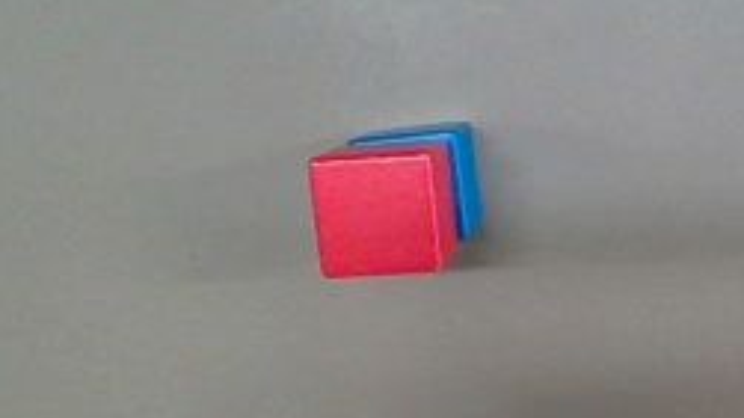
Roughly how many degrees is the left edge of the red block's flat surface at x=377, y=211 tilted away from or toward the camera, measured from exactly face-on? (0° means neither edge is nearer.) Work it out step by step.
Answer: Normal (right, down, forward): x=-0.20, y=0.17, z=-0.97
Result: 11° away from the camera
